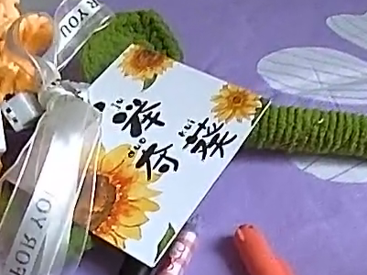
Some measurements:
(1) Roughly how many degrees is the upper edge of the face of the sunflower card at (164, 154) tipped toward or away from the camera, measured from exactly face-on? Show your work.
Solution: Normal (right, down, forward): (-0.03, -0.62, -0.79)
Result: Away by 36°
